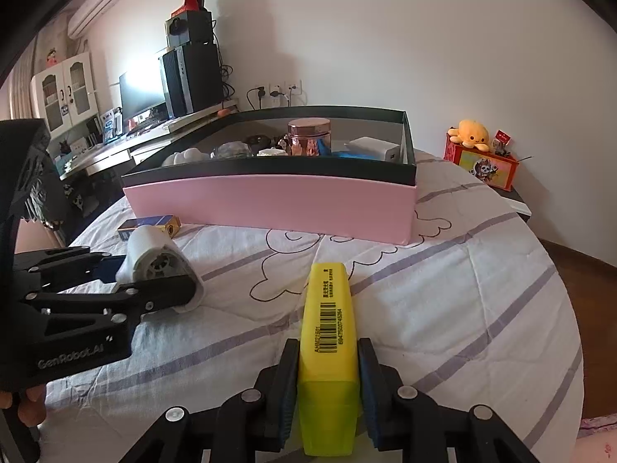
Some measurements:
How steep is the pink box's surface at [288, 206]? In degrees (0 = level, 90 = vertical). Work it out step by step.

Normal (right, down, forward): x=-0.29, y=0.55, z=-0.78
Up: x=-0.09, y=-0.81, z=-0.58
Result: 88 deg

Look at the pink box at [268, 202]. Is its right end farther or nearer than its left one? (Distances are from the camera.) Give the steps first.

Ends: right [413, 221]; left [123, 201]
Axis, left to right (right, down, forward): x=0.96, y=0.13, z=-0.27
Result: Nearer

